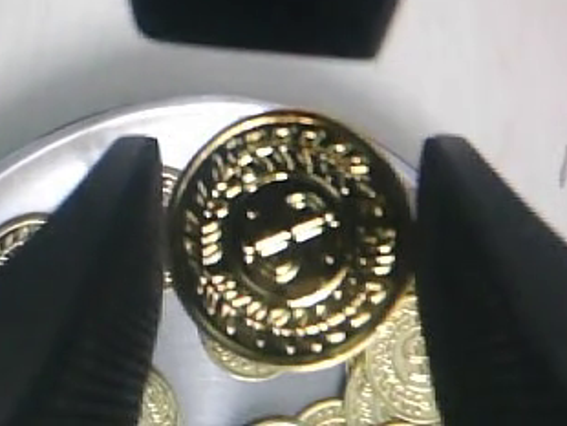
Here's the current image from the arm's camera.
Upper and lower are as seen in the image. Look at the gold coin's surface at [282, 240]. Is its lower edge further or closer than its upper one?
further
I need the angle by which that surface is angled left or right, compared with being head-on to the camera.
0 deg
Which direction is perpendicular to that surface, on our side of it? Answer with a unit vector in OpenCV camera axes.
x=0.01, y=0.24, z=-0.97
